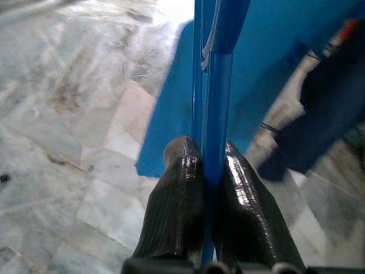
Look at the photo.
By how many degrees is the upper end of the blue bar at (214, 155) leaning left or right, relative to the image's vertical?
right by 4 degrees
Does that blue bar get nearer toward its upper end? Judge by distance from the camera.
yep
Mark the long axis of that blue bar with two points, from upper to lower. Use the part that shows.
(220, 52) and (206, 265)
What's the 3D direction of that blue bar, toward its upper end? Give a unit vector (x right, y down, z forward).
x=0.04, y=-0.98, z=-0.18
